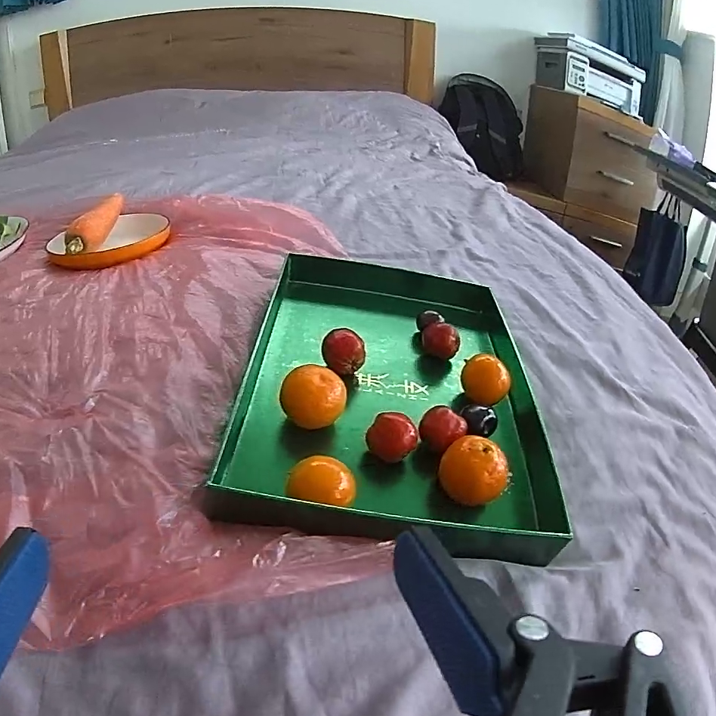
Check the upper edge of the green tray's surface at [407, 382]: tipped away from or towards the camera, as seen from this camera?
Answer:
away
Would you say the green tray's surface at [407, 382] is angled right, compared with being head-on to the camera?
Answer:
yes
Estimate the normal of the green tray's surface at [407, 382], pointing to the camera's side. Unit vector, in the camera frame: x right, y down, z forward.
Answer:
(0.16, -0.80, -0.58)
